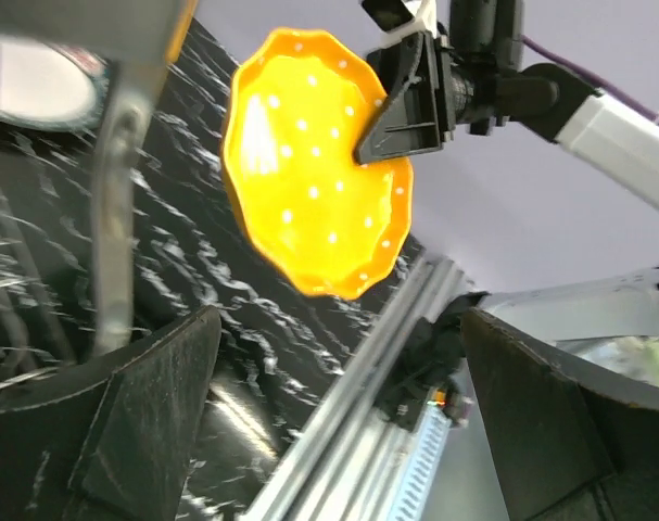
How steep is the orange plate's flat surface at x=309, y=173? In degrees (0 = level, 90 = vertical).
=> 33°
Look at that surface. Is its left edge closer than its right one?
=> yes
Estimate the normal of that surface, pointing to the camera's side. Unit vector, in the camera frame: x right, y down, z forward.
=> x=0.68, y=-0.01, z=-0.73
